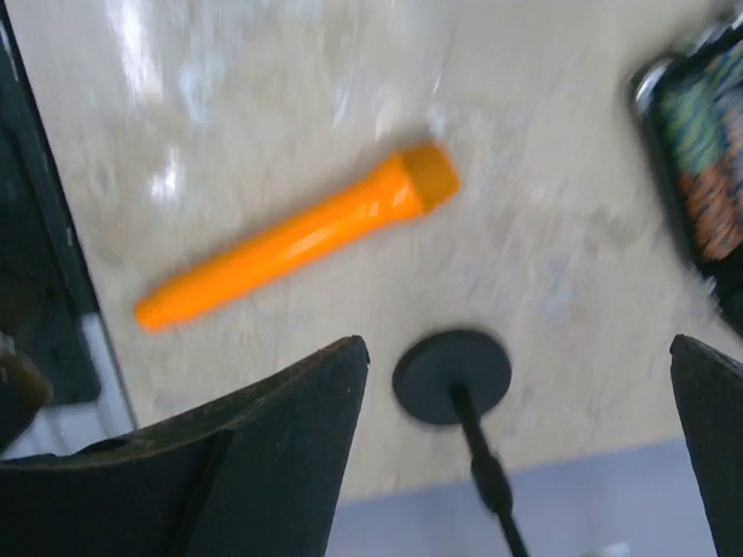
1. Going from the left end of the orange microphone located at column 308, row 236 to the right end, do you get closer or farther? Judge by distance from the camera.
closer
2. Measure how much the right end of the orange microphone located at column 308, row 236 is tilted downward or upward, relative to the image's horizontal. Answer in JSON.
{"direction": "up", "degrees": 27}
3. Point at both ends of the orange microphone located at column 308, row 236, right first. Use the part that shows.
column 451, row 163 and column 139, row 324
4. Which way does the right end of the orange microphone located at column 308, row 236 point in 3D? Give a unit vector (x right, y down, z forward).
(0.84, -0.44, -0.31)
